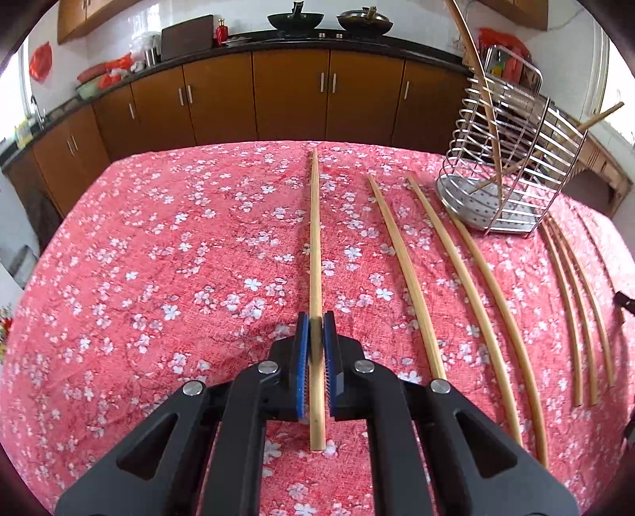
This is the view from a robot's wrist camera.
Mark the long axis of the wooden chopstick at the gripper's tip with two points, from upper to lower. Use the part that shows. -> (x=314, y=147) and (x=317, y=450)
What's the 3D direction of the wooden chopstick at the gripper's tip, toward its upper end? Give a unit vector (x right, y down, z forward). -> [-0.01, -0.77, 0.64]
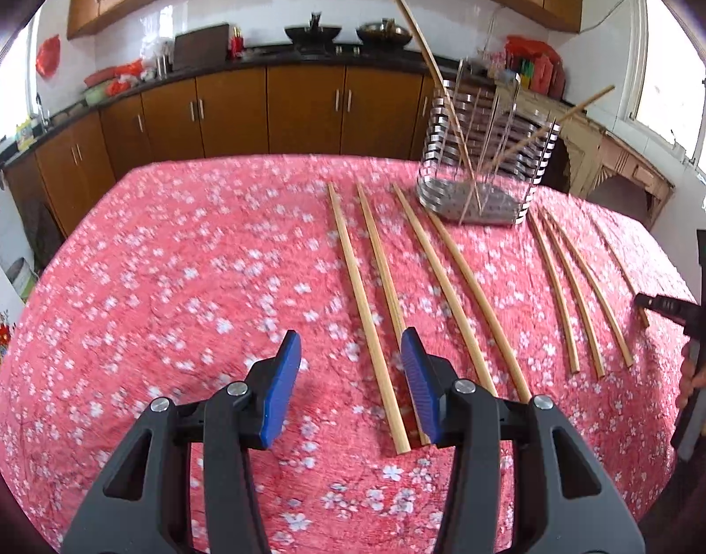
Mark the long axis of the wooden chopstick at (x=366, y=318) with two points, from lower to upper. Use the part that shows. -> (x=403, y=453) and (x=329, y=182)
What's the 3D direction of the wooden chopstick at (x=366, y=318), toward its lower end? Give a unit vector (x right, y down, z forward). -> [0.19, 0.72, -0.67]
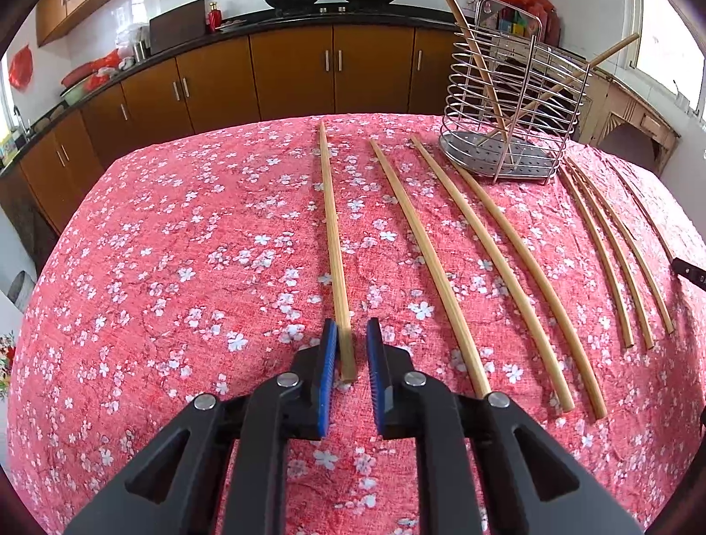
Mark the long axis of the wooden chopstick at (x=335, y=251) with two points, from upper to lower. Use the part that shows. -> (x=322, y=120) and (x=351, y=382)
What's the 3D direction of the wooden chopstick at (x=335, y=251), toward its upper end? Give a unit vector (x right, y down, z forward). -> [-0.13, -0.79, 0.60]
